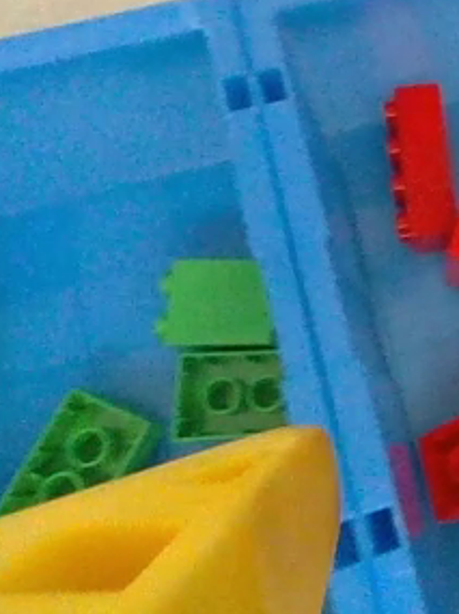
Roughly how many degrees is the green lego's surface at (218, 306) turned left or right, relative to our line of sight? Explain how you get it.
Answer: Normal (right, down, forward): [-0.26, -0.15, -0.95]
Result: left by 16 deg
